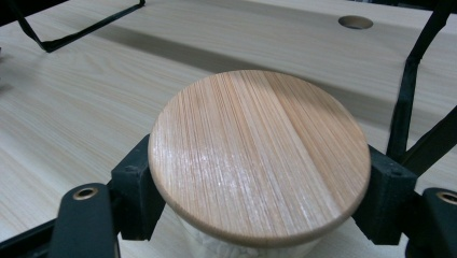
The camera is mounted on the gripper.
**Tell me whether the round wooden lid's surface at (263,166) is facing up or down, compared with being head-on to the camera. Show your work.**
Normal (right, down, forward): (0.01, -0.68, -0.73)
Result: up

